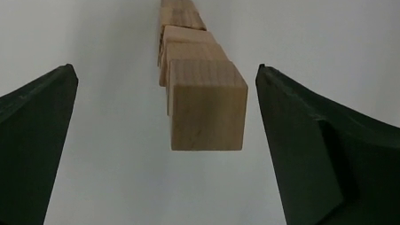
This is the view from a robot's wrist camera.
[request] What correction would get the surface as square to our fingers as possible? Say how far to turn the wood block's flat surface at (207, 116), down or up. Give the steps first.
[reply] Normal (right, down, forward): (0.13, 0.41, -0.90)
Fingers: (-0.04, -0.89, 0.45)
Result: turn it 39 degrees down
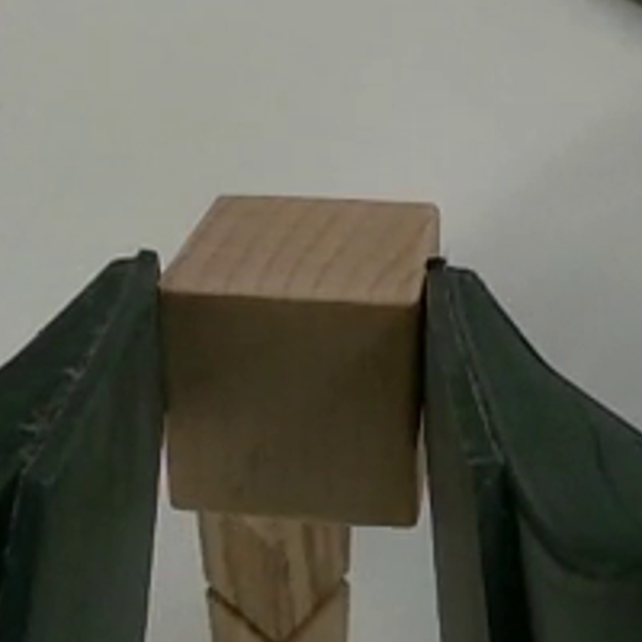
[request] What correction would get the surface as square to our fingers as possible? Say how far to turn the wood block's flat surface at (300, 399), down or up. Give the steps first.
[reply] Normal (right, down, forward): (-0.12, 0.49, -0.86)
Fingers: (0.01, -0.85, 0.53)
Result: turn it 29 degrees down
